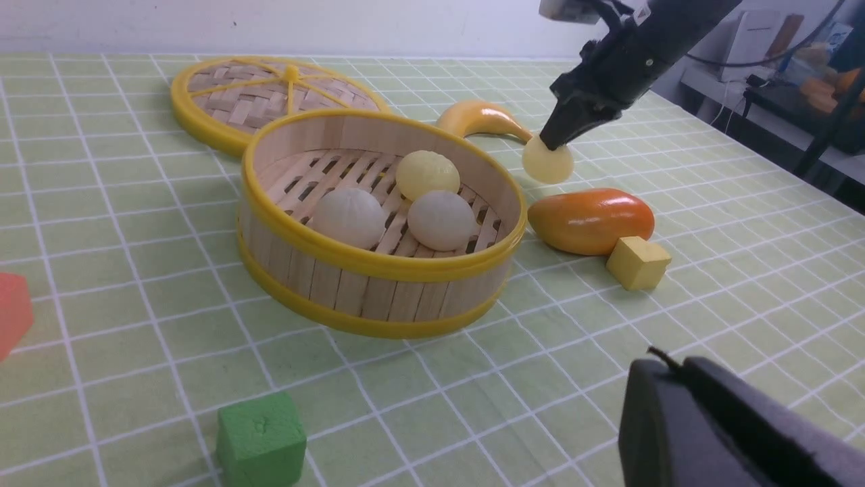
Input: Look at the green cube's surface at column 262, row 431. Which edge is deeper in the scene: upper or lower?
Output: Upper.
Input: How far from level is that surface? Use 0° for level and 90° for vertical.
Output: 2°.
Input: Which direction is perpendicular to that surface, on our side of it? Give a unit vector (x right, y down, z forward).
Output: [0.24, -0.79, -0.56]
